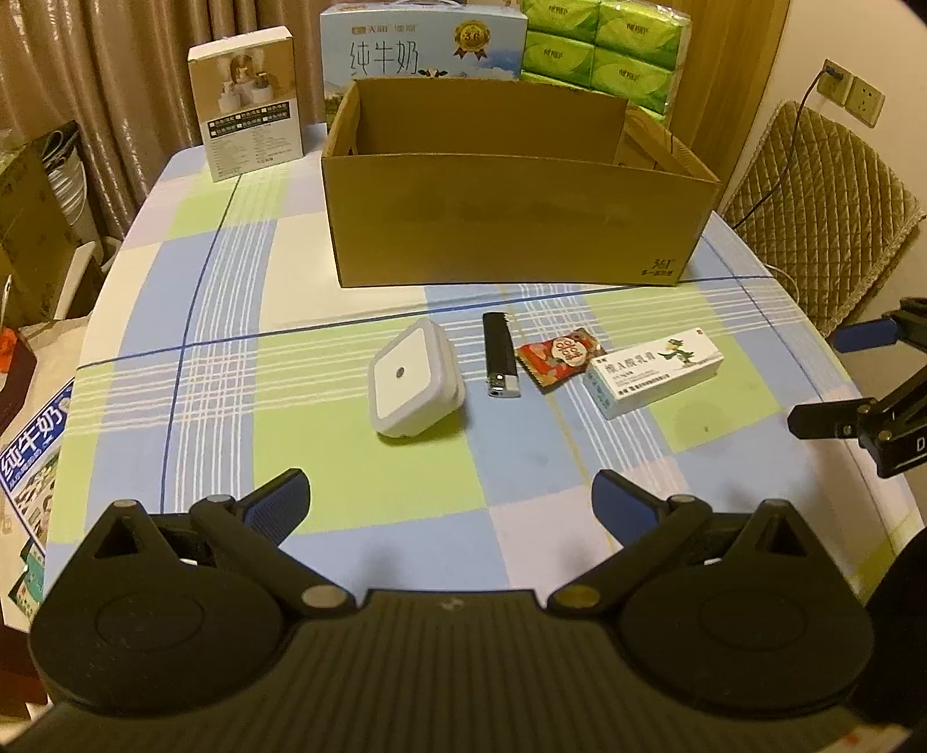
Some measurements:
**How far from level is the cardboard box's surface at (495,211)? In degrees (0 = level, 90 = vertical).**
88 degrees

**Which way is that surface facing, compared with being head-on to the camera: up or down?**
Down

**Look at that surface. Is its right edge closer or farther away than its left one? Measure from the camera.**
Farther away

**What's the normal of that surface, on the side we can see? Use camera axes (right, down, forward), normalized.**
(0.11, 0.83, -0.55)

